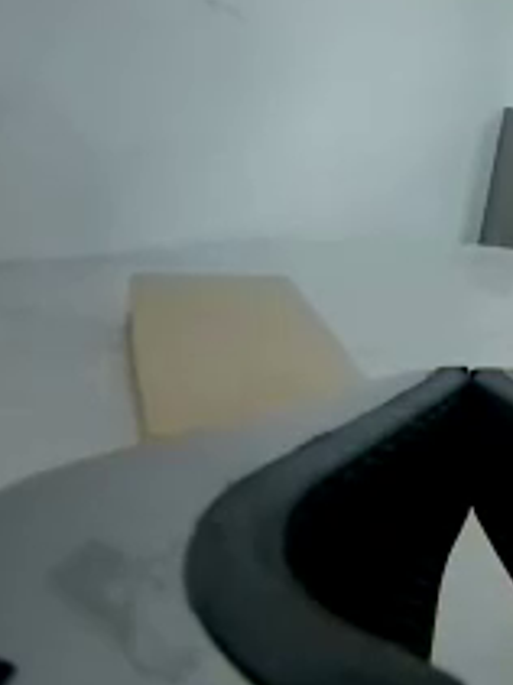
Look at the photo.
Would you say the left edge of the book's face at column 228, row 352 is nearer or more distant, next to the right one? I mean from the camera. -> Nearer
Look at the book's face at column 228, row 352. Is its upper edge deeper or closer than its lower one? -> Deeper
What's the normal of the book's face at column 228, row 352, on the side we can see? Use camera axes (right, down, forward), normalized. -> x=0.12, y=-0.85, z=-0.51
